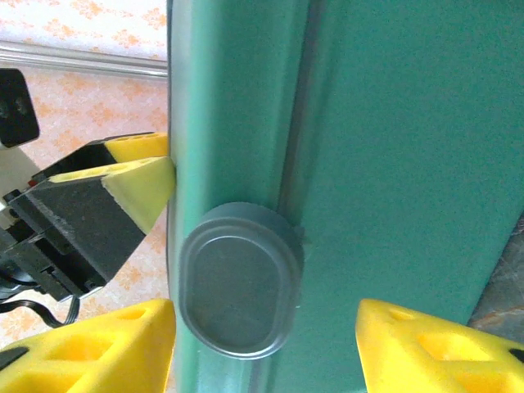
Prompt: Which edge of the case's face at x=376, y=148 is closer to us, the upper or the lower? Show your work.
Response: Normal (right, down, forward): x=0.34, y=0.38, z=-0.86
Result: upper

